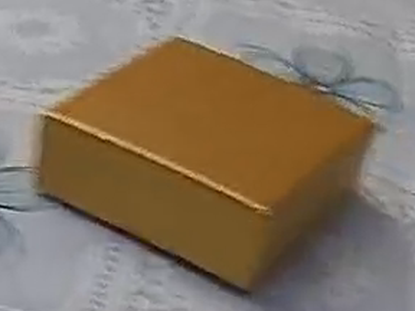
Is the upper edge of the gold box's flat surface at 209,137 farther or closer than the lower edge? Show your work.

Normal (right, down, forward): x=0.19, y=-0.81, z=-0.56
Result: farther

